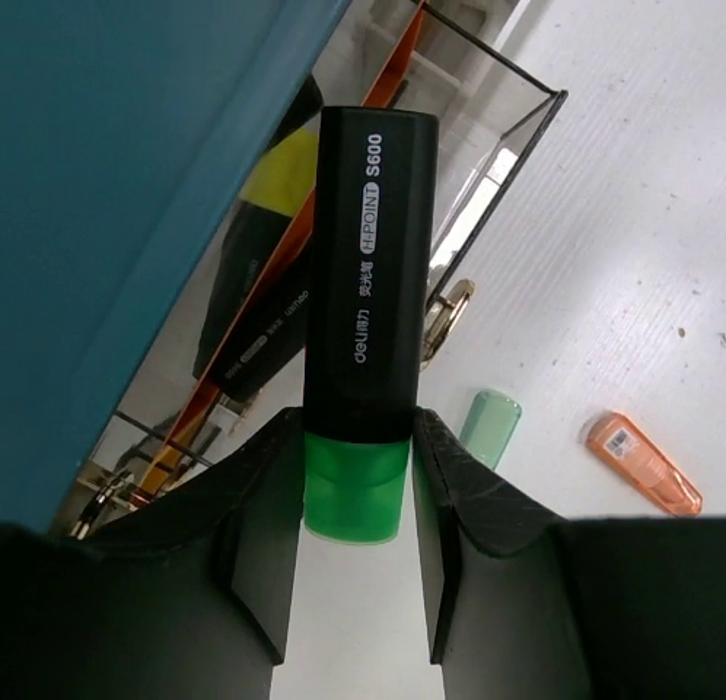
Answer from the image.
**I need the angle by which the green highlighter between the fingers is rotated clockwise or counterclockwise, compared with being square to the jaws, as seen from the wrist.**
5 degrees clockwise

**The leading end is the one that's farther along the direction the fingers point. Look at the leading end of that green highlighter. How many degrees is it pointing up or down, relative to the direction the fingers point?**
59 degrees up

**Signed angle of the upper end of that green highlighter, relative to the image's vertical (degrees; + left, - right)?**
-4

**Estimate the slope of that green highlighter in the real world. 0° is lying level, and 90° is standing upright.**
12 degrees

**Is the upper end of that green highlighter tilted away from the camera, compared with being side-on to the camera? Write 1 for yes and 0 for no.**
0

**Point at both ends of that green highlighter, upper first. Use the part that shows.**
(378, 109) and (351, 543)

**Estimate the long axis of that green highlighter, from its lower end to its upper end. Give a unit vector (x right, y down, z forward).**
(0.06, -0.94, -0.34)

